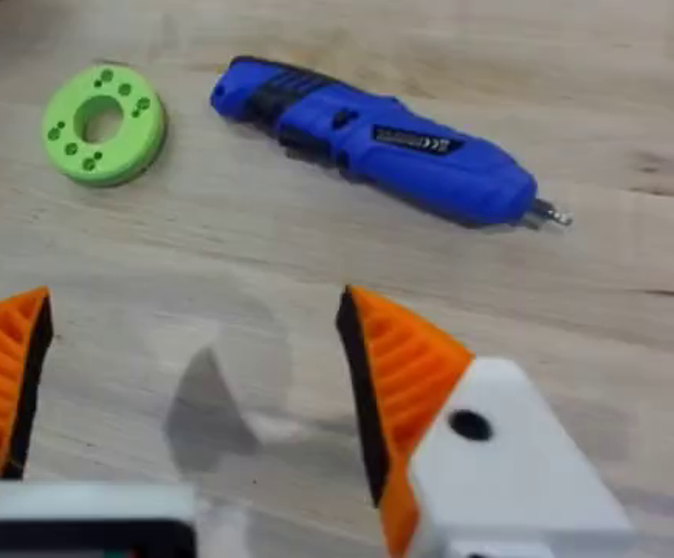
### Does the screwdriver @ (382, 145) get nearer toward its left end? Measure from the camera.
no

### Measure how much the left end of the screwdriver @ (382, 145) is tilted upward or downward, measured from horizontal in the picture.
23° up

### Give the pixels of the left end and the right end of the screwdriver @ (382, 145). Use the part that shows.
(218, 76) and (570, 224)

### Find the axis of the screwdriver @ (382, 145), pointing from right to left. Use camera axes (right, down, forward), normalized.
[-0.88, -0.47, 0.09]

